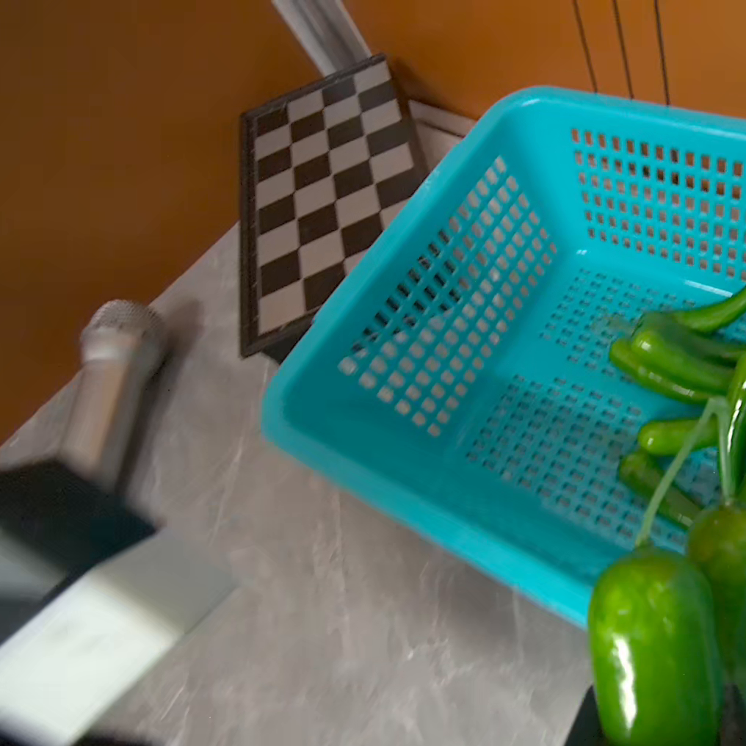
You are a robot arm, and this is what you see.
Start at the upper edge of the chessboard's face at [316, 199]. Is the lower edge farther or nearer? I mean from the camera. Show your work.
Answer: Normal (right, down, forward): (-0.56, -0.51, -0.65)
Result: Nearer.
